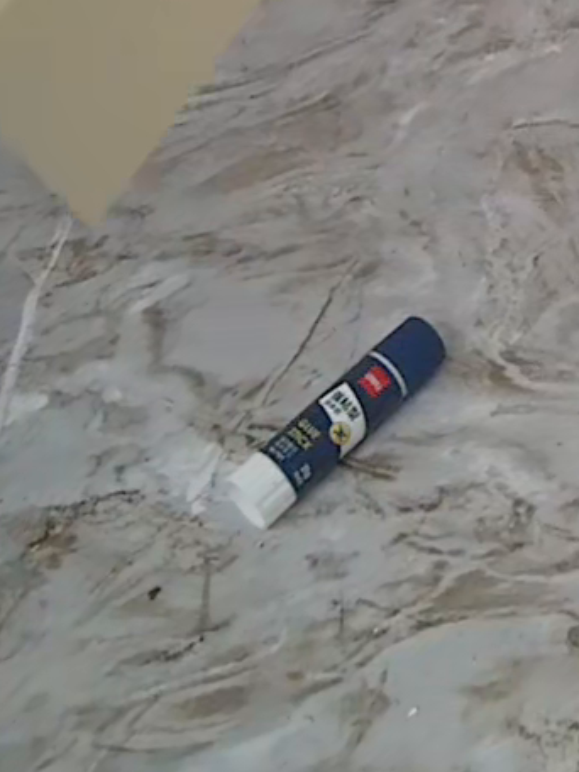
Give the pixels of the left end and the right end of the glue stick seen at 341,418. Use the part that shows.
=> 236,515 and 437,330
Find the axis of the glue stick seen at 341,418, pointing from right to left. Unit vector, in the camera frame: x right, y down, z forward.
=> (-0.74, 0.61, -0.29)
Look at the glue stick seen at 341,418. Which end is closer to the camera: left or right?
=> The left end
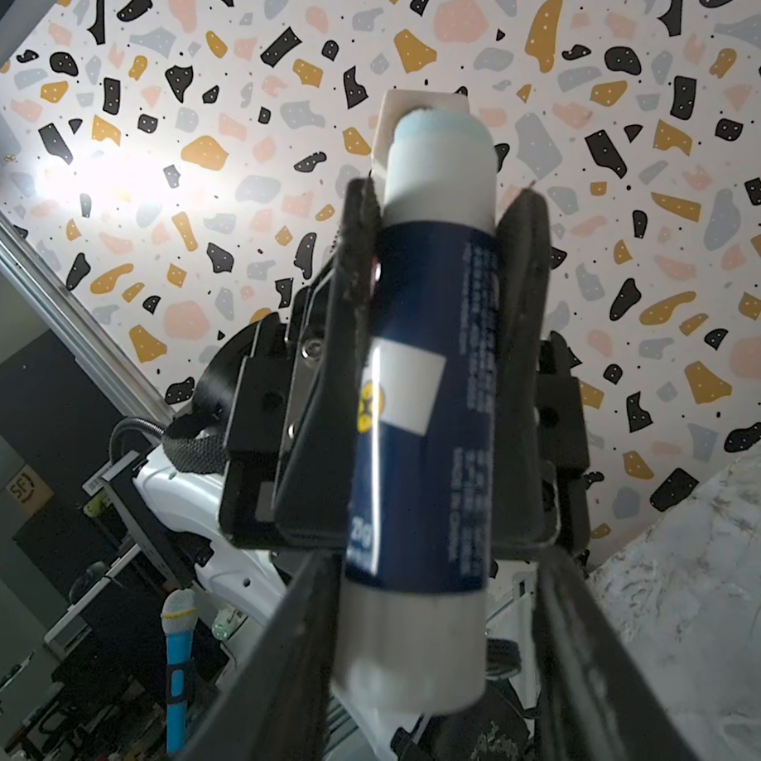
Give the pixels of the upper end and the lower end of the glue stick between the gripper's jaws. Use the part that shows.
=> 456,109 and 399,713
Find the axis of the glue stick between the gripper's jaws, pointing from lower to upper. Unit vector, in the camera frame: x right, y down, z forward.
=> (0.12, -0.99, 0.11)
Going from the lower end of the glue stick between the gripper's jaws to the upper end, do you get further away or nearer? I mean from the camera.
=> Further away
